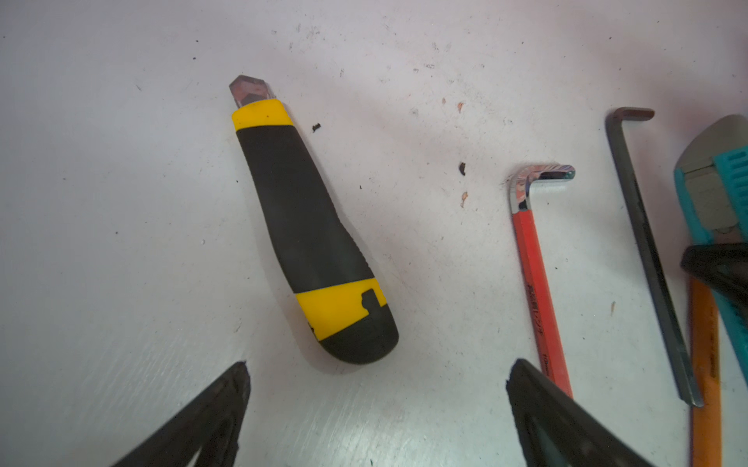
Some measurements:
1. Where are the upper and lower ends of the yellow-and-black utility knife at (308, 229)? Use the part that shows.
(239, 75) and (369, 366)
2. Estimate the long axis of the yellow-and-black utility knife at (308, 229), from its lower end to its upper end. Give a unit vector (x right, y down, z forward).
x=-0.46, y=-0.88, z=0.15
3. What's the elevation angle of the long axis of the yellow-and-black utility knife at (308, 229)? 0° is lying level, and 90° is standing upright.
2°.
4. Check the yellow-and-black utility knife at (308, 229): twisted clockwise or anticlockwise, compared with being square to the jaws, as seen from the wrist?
Anticlockwise.
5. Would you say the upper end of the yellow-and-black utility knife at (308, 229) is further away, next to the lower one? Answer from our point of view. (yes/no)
Yes.
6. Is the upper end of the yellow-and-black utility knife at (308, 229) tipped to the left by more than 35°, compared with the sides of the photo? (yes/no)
No.
